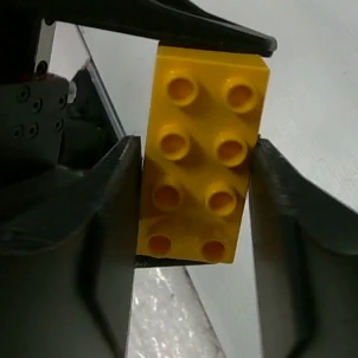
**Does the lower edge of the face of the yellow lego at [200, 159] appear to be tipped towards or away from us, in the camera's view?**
Away from us.

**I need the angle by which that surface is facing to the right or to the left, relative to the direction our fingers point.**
To the right by 3 deg.

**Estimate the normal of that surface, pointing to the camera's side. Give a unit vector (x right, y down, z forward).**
x=-0.01, y=0.40, z=-0.92

